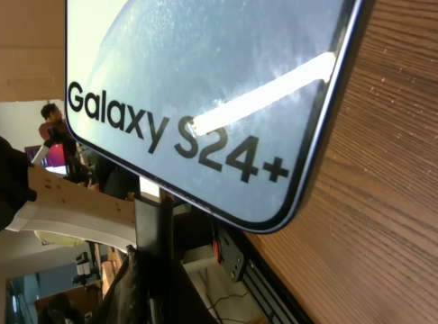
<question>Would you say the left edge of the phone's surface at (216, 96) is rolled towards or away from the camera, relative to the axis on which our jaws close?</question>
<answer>away from the camera</answer>
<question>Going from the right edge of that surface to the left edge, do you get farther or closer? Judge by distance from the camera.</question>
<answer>farther</answer>
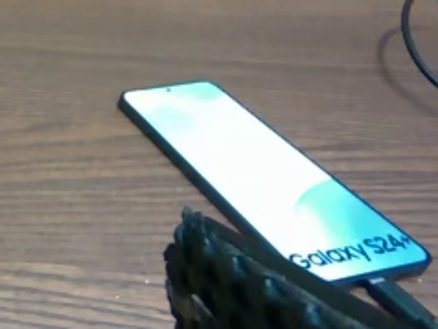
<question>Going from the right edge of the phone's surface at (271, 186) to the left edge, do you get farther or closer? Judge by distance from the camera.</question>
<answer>closer</answer>
